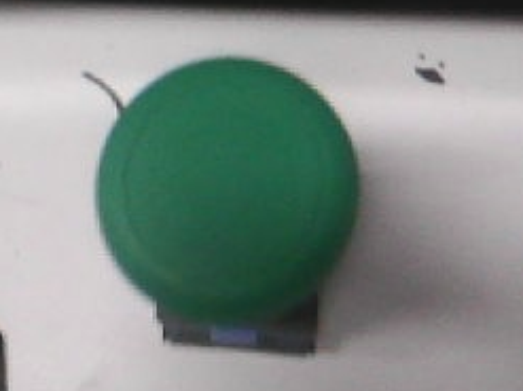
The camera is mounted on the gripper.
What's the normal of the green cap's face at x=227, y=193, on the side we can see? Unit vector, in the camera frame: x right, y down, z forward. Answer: (-0.04, -0.23, -0.97)
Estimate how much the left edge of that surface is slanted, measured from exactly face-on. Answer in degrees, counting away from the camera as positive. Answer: 4
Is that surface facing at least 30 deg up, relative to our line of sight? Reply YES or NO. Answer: NO
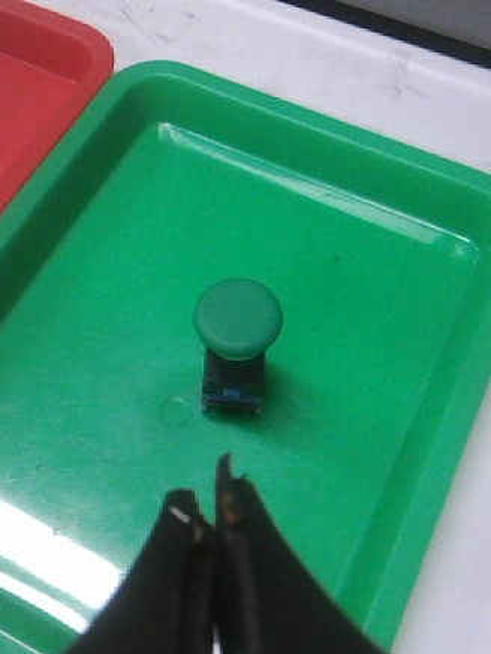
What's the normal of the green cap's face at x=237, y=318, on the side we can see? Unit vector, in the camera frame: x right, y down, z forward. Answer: (0.03, -0.49, -0.87)
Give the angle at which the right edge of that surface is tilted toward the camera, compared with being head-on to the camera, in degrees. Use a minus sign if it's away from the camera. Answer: -1
